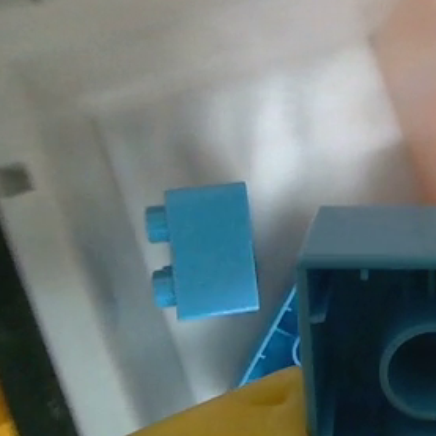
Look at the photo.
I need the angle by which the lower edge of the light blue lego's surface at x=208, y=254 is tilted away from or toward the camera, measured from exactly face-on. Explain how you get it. Normal (right, down, forward): (-0.02, -0.05, -1.00)
Result: 0°
